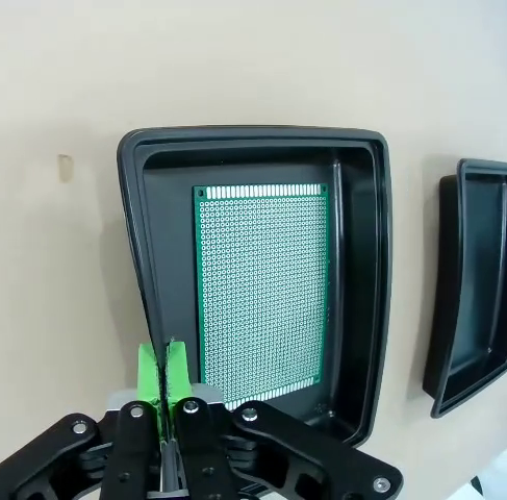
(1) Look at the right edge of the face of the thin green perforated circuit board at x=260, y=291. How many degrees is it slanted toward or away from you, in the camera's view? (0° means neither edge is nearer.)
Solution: Away by 31°.
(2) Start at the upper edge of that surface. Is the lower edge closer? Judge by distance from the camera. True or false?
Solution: False.
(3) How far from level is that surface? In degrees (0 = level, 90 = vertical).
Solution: 4°.
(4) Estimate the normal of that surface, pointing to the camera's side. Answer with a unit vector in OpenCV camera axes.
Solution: x=0.49, y=0.14, z=-0.86
